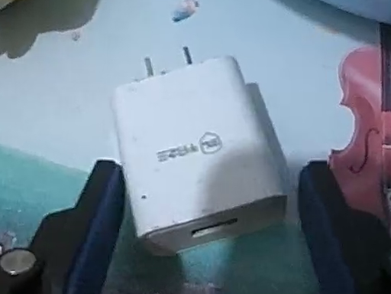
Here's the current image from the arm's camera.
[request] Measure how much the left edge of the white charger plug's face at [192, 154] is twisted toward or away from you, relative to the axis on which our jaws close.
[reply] 7° away
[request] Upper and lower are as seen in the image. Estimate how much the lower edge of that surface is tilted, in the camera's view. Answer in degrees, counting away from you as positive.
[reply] -24
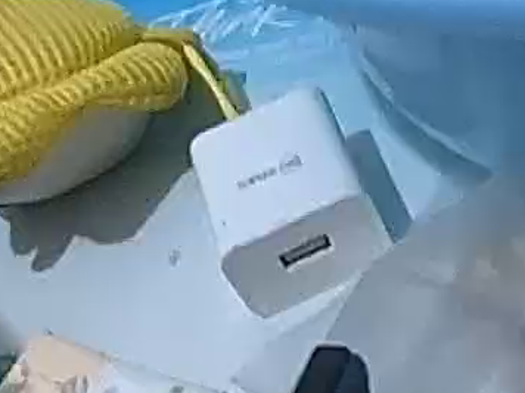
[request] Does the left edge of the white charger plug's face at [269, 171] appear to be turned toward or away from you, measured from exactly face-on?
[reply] Away
